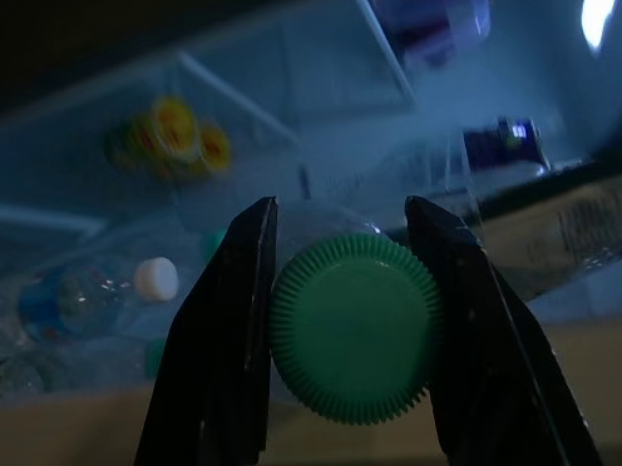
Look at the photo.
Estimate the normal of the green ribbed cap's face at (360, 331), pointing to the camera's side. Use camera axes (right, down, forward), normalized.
[-0.06, 0.07, -1.00]

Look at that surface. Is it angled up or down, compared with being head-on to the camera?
Down

